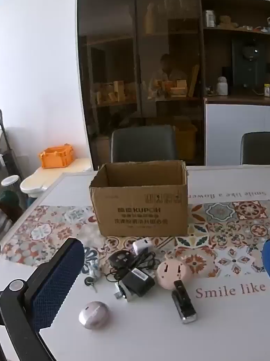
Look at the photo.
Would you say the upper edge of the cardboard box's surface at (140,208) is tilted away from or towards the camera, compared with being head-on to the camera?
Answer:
Towards the camera
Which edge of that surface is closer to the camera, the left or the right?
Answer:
The right edge
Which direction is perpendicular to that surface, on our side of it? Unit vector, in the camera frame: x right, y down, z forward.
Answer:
[-0.19, 0.47, -0.86]
